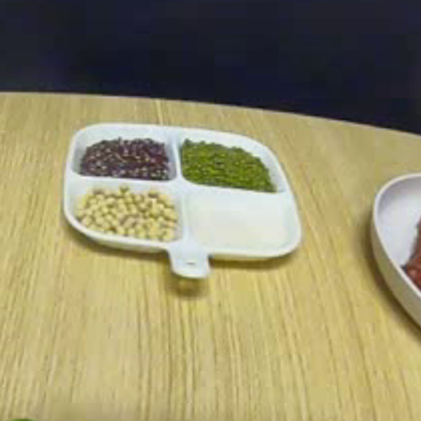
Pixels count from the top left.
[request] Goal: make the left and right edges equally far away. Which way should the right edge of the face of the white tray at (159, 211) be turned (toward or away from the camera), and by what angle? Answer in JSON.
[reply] {"turn": "toward", "degrees": 4}
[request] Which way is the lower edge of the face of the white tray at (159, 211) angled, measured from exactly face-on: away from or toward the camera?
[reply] toward
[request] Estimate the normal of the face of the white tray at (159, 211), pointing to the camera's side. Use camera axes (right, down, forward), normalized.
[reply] (0.09, -0.81, -0.58)
